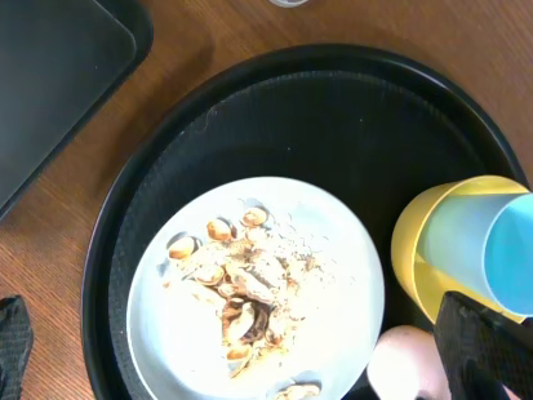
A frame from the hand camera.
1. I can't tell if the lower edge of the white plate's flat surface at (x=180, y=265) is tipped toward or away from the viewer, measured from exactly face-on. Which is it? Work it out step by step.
Normal (right, down, forward): [0.27, 0.14, -0.95]
Result: away from the viewer
